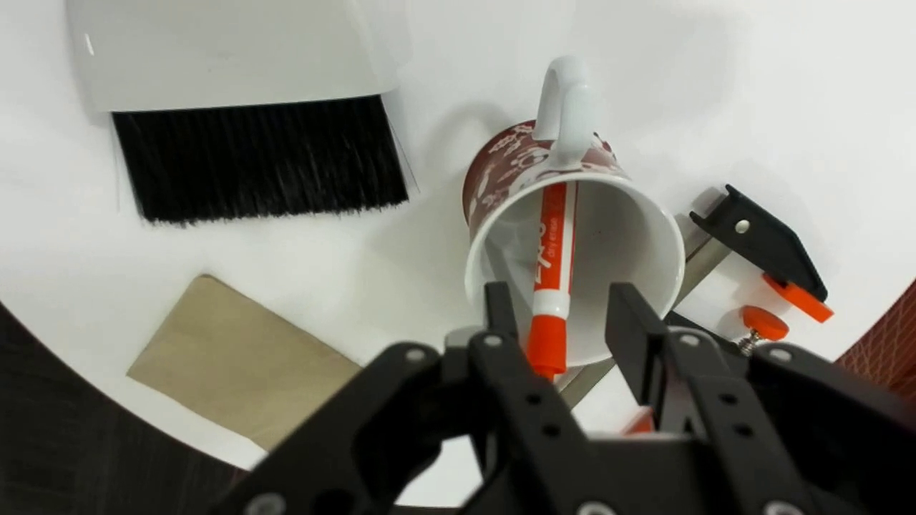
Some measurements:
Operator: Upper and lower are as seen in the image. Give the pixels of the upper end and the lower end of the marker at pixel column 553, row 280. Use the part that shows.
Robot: column 563, row 182 and column 543, row 379
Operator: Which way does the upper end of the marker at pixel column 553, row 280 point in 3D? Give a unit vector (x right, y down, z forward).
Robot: (0.14, -0.97, 0.22)
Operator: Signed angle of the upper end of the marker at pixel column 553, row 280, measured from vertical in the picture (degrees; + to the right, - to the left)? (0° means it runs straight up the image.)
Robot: 6
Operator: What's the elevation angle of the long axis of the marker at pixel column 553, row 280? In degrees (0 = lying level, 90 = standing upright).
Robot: 41 deg
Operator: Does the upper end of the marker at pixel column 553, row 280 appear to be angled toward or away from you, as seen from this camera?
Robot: away
